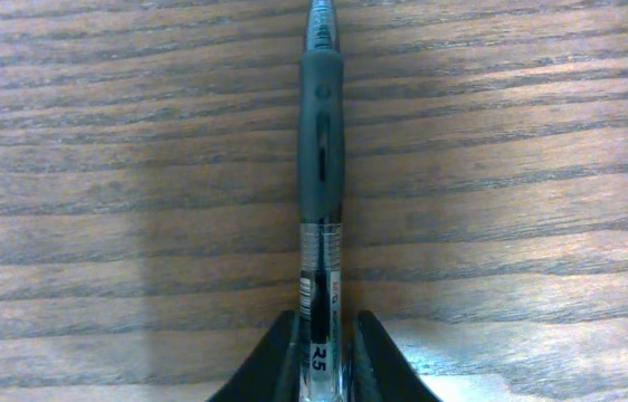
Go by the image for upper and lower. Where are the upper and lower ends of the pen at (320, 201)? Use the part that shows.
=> (318, 0) and (321, 401)
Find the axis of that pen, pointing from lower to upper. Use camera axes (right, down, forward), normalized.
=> x=-0.01, y=-1.00, z=0.03
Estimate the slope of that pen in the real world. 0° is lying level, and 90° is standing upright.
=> 3 deg
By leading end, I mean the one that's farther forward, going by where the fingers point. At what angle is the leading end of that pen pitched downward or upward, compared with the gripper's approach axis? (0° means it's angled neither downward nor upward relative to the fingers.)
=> 62 deg upward
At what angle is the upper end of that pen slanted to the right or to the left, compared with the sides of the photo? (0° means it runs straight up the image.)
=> 0 deg
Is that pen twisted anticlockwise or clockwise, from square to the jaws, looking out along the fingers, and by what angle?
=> 1 deg anticlockwise
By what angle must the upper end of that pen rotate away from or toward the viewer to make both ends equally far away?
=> Turn it 2 deg toward the viewer
